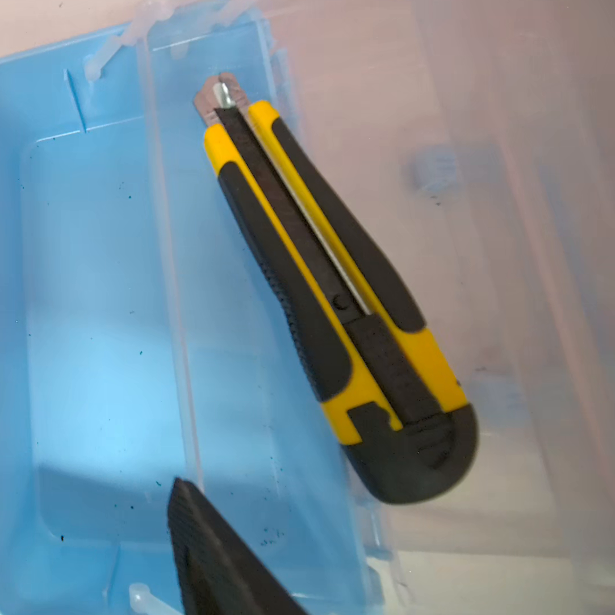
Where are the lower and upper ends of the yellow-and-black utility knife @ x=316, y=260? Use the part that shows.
x=452, y=498 and x=211, y=77
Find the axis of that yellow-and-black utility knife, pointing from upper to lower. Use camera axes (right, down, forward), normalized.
(0.43, 0.90, -0.06)
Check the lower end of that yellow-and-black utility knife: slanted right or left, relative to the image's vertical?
right
